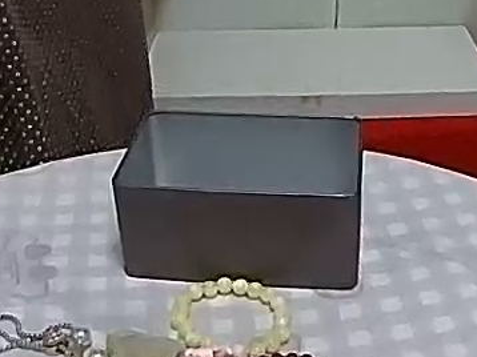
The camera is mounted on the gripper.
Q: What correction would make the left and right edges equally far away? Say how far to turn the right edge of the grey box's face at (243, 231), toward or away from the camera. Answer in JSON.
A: {"turn": "away", "degrees": 10}
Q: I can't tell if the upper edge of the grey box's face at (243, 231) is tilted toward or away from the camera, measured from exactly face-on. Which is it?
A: Toward.
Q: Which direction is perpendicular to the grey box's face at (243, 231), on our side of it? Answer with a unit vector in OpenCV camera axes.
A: [-0.14, 0.53, -0.83]
